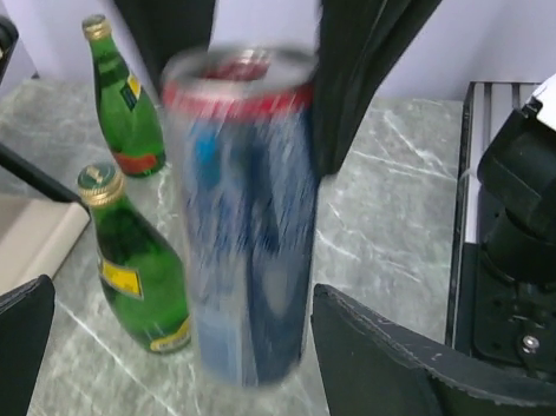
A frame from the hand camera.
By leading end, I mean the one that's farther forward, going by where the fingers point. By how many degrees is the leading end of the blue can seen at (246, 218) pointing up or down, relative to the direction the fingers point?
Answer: 74° up
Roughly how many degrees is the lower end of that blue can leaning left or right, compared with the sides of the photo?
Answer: 3° right
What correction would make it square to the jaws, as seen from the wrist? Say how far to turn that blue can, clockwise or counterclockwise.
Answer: turn it 7° clockwise
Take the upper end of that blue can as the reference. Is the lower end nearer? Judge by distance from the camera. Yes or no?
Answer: no
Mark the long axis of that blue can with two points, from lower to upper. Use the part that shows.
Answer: (256, 386) and (236, 47)
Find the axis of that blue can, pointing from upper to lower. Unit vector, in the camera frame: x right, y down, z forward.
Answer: x=0.02, y=0.85, z=0.52
